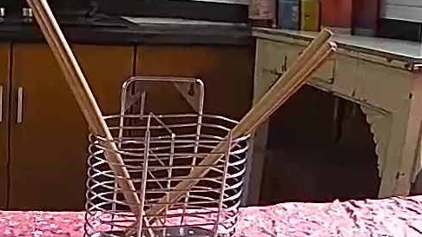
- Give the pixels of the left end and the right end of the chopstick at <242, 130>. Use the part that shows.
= <146, 220> and <333, 35>
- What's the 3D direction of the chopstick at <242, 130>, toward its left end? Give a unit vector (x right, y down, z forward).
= x=-0.70, y=0.69, z=0.21
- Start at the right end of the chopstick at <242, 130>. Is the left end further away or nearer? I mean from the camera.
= further away
